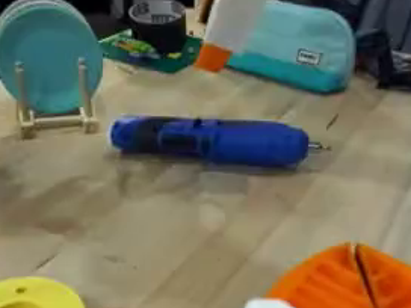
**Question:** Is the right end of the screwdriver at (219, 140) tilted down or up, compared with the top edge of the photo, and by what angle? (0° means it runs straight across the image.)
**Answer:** 5 deg down

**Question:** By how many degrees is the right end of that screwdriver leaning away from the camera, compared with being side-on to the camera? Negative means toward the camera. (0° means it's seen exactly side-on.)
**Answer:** -6

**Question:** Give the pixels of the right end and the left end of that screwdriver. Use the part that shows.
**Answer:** (326, 151) and (111, 130)

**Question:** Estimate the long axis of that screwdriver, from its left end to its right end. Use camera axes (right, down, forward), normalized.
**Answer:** [0.99, 0.09, -0.12]

